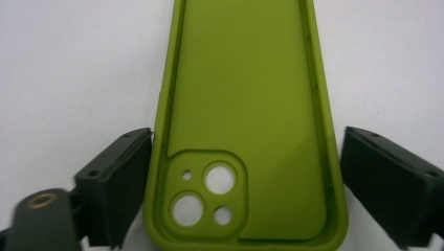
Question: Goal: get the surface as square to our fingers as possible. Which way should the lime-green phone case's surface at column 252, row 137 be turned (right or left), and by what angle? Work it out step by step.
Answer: Normal (right, down, forward): x=-0.02, y=-0.36, z=-0.93
Fingers: x=0.00, y=-0.30, z=0.95
Result: turn it 1 deg right

